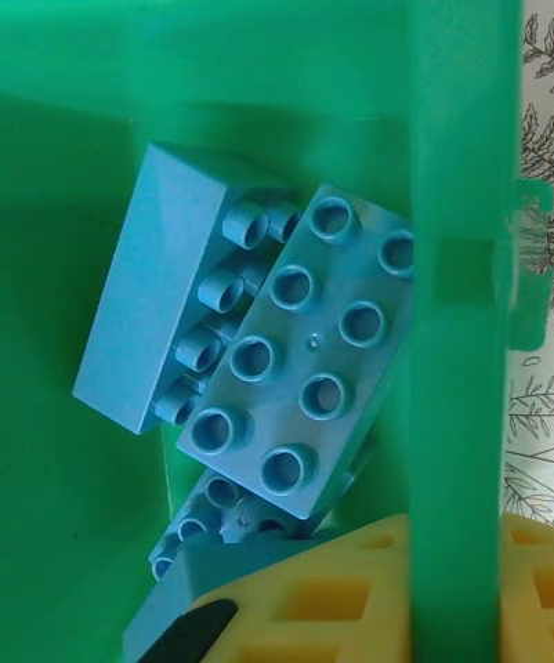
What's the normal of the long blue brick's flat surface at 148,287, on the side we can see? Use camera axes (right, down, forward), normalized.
[-0.42, 0.19, -0.89]

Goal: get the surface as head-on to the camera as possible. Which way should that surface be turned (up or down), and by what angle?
turn it 9 degrees up

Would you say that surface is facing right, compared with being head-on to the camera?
no

